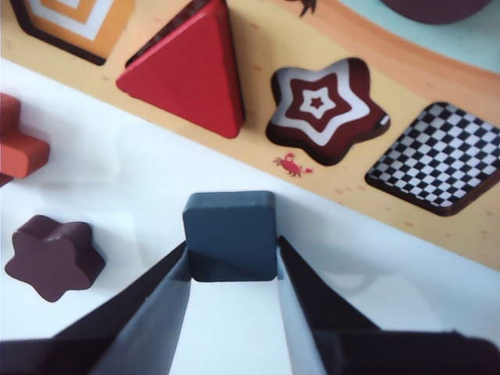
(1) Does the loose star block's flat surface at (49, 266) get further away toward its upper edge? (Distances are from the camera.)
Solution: No.
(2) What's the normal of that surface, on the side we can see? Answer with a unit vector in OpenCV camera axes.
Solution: [-0.04, 0.43, -0.90]
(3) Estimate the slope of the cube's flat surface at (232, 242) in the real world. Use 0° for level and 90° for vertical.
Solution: 4 degrees.
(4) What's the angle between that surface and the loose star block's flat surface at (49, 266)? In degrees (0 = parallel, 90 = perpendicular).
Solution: 1 degree.
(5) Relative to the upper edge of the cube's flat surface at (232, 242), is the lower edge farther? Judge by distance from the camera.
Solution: Yes.
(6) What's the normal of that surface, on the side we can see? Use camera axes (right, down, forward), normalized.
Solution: [-0.05, 0.41, -0.91]
